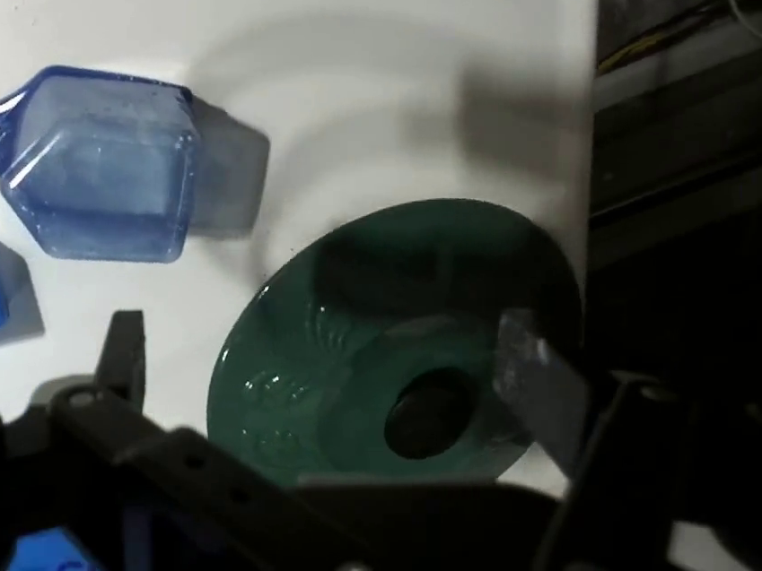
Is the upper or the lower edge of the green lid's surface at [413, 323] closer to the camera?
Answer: Upper
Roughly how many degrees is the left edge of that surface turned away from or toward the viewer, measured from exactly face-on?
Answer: 29 degrees toward
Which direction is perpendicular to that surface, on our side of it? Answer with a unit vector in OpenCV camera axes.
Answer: x=0.42, y=0.26, z=-0.87
